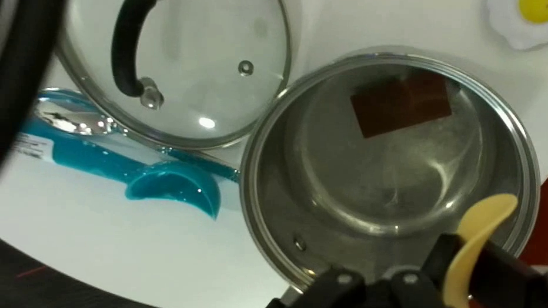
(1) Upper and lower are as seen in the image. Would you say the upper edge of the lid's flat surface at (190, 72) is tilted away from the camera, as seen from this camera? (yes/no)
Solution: No.
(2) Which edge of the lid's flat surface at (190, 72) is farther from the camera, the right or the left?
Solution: The left edge.
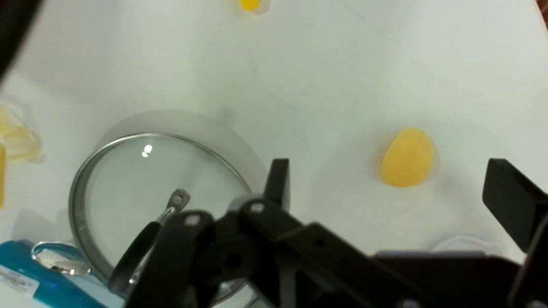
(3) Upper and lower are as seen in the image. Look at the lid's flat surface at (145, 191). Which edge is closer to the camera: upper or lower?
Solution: The upper edge.
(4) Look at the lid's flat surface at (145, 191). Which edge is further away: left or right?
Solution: The left edge.
